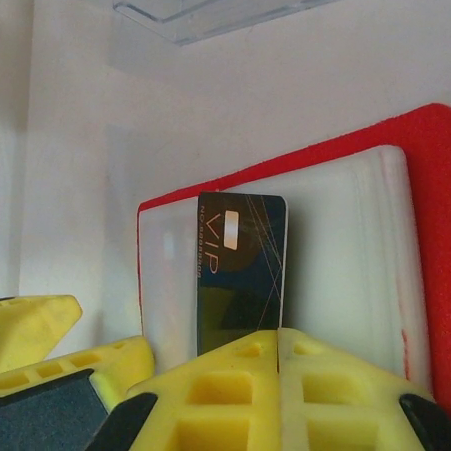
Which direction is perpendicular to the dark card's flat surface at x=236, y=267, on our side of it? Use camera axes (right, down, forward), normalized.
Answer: [-0.62, 0.04, -0.79]
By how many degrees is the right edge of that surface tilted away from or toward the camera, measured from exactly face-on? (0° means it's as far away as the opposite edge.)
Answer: toward the camera by 37°
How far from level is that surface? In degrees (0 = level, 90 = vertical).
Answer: 20°
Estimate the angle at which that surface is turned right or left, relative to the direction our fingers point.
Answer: left by 33°
